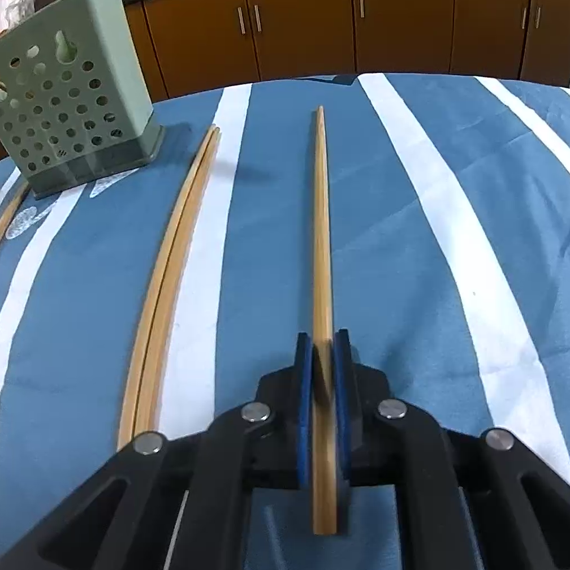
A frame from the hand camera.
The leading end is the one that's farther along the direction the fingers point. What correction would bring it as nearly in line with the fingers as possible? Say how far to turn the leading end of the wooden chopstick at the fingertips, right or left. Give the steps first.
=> Ends: upper 320,106; lower 324,535
Axis, lower to upper (right, down, forward): x=0.06, y=-0.82, z=0.56
Fingers: x=0.10, y=-0.33, z=0.94
Result: turn it 1° right
